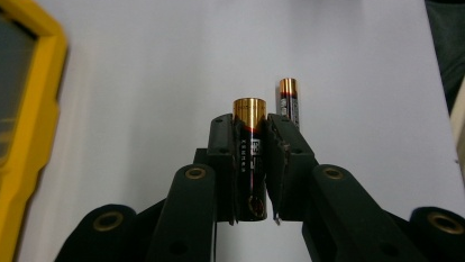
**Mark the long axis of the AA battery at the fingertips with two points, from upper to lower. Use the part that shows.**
column 249, row 98 and column 252, row 220

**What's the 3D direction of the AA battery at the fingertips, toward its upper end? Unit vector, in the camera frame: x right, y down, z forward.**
[-0.01, -0.98, 0.22]

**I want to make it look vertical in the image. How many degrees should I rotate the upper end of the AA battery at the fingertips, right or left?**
Turn it 1° right

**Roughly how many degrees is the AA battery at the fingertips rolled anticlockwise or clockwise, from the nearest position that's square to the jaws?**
0°

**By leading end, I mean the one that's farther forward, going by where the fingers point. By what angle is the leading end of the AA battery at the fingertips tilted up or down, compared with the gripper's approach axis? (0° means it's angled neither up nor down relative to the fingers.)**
59° up

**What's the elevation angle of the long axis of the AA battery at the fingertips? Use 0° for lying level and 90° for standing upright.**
2°

